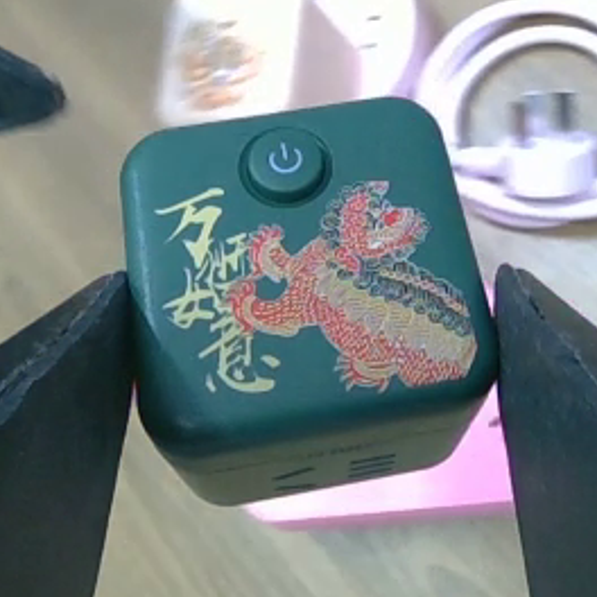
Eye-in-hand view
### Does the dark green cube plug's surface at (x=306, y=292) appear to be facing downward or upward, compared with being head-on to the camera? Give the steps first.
Normal (right, down, forward): x=-0.01, y=-0.34, z=-0.94
Result: up

